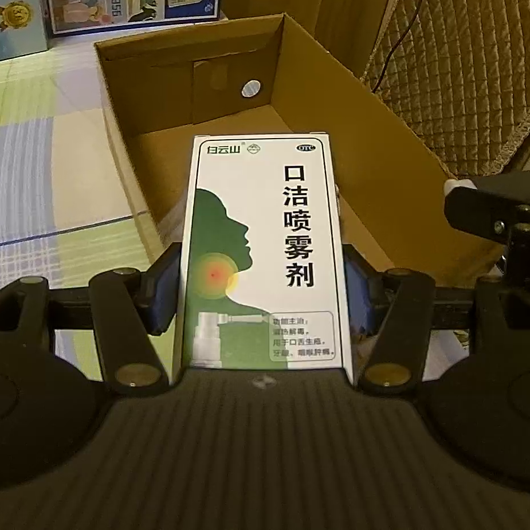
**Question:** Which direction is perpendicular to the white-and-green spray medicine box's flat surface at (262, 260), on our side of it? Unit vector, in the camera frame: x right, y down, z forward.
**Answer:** [-0.02, -0.44, -0.90]

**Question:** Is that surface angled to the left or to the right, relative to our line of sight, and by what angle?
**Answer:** To the left by 1 degree

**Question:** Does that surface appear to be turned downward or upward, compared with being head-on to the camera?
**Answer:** Upward

